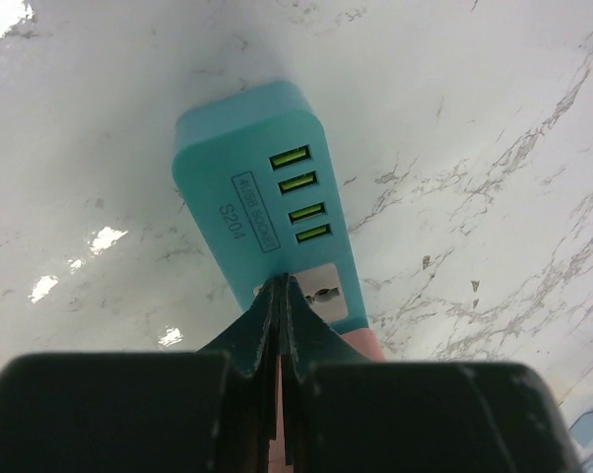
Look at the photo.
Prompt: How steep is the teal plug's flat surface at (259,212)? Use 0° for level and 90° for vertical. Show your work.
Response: Normal (right, down, forward): x=0.28, y=0.53, z=-0.80
Up: x=0.42, y=0.48, z=-0.77
Result: 9°

